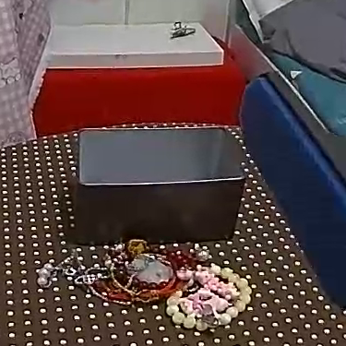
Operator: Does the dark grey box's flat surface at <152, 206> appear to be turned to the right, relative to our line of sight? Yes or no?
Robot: Yes.
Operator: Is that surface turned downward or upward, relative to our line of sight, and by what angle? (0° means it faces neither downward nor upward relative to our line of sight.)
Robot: 37° down.
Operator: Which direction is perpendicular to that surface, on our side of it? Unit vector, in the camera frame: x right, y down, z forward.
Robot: (0.17, 0.55, -0.82)
